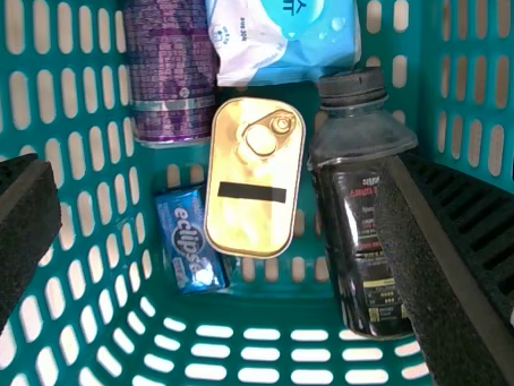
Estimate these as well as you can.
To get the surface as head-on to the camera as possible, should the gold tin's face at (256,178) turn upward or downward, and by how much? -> turn it up by 15 deg
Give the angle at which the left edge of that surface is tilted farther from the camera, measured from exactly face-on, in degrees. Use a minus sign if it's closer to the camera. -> 4
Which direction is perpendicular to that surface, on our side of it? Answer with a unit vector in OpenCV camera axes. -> (-0.06, 0.28, -0.96)
